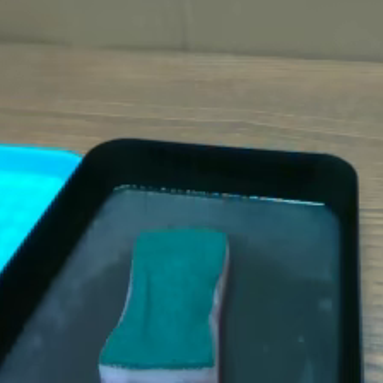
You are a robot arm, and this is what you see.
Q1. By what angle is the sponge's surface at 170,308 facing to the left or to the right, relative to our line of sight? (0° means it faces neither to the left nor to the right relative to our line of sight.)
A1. to the left by 9 degrees

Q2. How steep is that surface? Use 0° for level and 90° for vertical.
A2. 2 degrees

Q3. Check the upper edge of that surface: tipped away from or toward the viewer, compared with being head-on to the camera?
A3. away from the viewer

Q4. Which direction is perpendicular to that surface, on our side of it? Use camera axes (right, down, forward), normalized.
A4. [-0.10, -0.80, -0.60]

